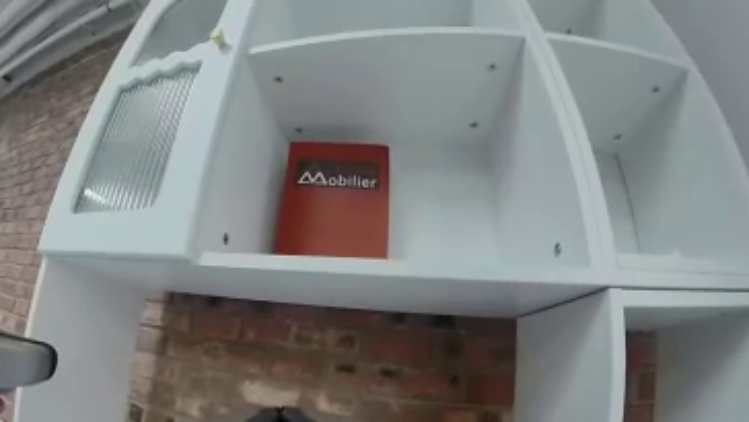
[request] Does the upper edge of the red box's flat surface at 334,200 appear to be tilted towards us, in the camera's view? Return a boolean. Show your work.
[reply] Normal (right, down, forward): [0.12, -0.42, -0.90]
Result: false
